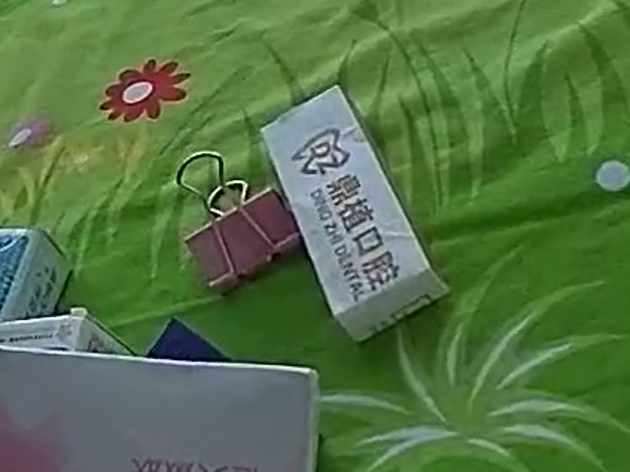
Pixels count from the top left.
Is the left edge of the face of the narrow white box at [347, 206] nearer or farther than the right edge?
farther

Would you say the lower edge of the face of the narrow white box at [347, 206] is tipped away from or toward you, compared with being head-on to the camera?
toward

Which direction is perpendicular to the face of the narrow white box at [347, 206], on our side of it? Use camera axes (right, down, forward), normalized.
x=-0.42, y=-0.49, z=-0.76

